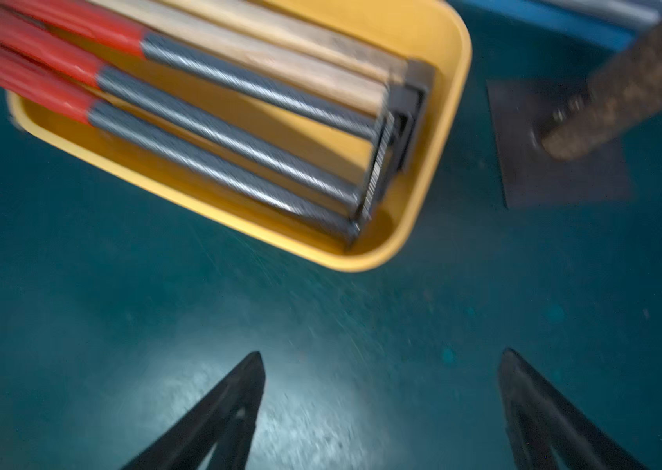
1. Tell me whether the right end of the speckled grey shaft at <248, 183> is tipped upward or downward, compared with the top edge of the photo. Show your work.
Ends: right <353, 231>; left <89, 110>
Result: downward
